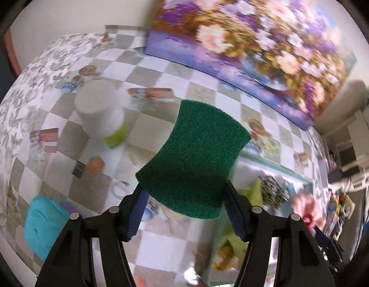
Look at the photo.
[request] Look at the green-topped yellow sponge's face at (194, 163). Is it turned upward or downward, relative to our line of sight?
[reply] Up.
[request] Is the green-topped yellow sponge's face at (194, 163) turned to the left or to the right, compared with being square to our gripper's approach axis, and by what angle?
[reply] 7 degrees right.
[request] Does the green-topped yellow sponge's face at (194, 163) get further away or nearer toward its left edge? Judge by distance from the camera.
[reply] Nearer.
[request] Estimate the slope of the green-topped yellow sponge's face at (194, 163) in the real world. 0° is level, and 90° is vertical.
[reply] 9 degrees.
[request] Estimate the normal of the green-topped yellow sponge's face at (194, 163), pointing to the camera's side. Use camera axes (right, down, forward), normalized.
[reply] [0.13, -0.28, -0.95]
